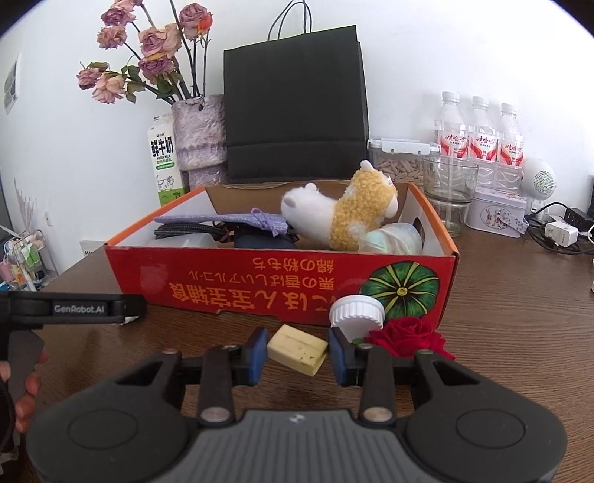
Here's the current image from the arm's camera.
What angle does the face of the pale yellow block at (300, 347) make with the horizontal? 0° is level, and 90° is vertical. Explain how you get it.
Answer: Normal (right, down, forward): x=-0.01, y=-0.81, z=-0.58
Up: x=-0.08, y=-0.91, z=-0.40
Result: 13°
